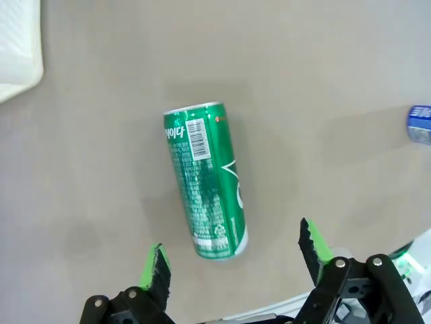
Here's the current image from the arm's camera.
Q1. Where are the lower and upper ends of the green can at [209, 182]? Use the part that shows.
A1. [223, 259] and [196, 105]

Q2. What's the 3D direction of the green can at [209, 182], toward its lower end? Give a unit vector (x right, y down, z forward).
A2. (0.16, 0.97, 0.20)

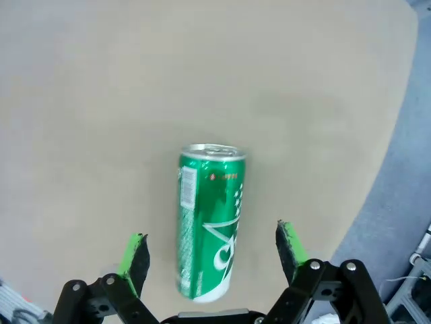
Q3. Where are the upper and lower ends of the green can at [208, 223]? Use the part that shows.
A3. [212, 144] and [203, 302]

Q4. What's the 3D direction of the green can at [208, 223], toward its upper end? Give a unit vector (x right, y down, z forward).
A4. (0.06, -0.97, -0.23)

